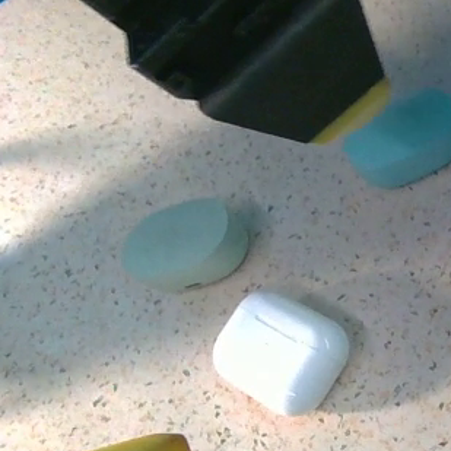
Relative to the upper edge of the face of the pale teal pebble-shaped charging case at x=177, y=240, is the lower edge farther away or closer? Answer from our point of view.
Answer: Closer.
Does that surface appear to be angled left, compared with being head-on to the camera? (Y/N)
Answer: Y
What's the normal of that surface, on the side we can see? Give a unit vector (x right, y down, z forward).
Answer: [-0.52, -0.46, -0.72]
